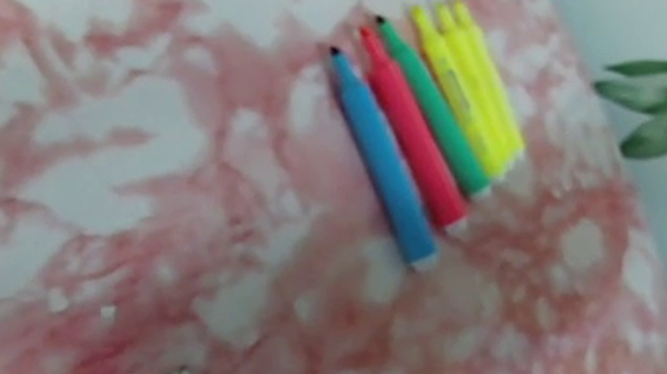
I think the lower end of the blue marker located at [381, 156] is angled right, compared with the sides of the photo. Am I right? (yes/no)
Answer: Yes
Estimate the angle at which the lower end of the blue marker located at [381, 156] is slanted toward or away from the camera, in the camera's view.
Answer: 5° toward
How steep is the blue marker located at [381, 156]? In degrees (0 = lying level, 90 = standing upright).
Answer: 1°
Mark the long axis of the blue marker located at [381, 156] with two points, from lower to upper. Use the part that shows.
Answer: [428, 266] and [332, 48]
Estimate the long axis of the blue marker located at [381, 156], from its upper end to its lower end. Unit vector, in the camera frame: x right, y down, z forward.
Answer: (0.39, 0.92, -0.07)
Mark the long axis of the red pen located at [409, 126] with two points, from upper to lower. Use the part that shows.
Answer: [362, 27] and [454, 227]
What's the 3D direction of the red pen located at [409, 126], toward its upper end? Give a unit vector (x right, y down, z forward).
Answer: (-0.40, -0.91, 0.08)
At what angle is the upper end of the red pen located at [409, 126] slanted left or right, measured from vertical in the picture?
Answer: 25° left
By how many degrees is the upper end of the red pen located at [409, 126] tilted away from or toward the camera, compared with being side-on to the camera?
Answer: 7° away
